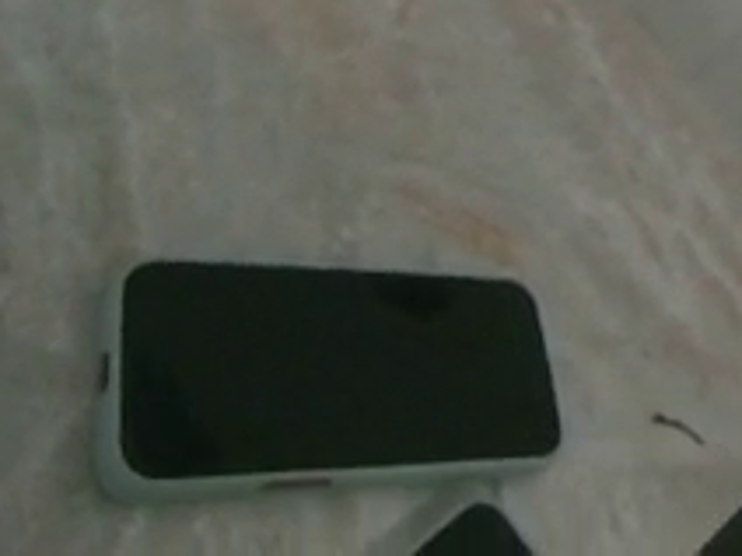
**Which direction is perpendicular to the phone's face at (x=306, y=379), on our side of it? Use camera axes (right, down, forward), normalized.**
[0.50, -0.48, -0.72]

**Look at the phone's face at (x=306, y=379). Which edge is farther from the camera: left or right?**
The right edge.

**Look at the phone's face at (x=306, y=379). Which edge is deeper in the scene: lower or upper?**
The upper edge.

